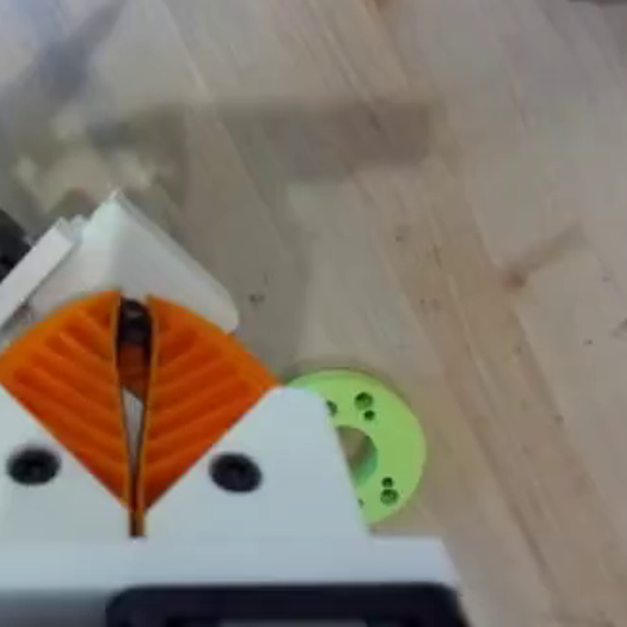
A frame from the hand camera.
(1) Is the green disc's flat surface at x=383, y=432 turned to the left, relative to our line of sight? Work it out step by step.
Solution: Normal (right, down, forward): [0.22, 0.22, -0.95]
Result: No
